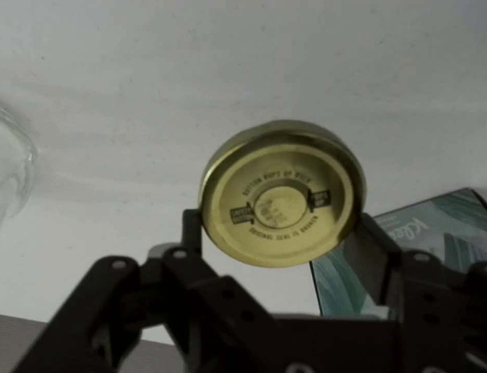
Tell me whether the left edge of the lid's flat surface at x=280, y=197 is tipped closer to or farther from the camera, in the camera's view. Closer to the camera.
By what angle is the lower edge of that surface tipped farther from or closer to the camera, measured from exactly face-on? 32 deg farther from the camera.
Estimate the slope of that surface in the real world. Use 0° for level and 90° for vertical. 13 deg.
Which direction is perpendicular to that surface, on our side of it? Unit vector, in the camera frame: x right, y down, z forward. [0.10, 0.50, -0.86]
